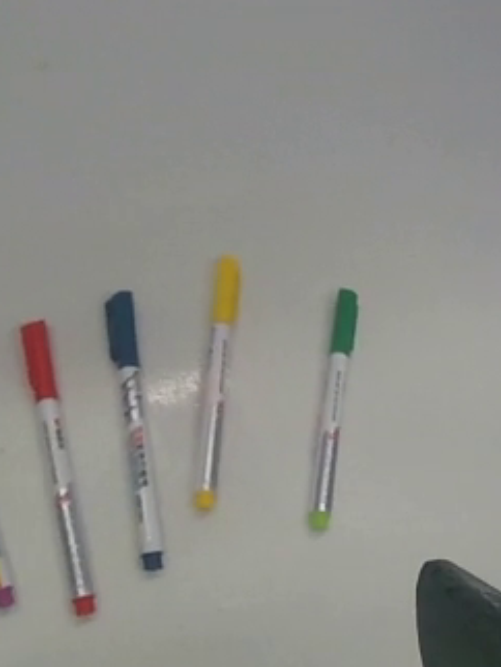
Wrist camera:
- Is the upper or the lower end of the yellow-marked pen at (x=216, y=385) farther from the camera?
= the upper end
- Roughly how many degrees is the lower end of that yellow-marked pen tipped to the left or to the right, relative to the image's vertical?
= to the left by 6 degrees
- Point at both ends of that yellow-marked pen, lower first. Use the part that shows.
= (x=202, y=510) and (x=229, y=257)
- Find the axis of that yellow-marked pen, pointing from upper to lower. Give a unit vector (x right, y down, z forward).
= x=-0.08, y=0.88, z=-0.48
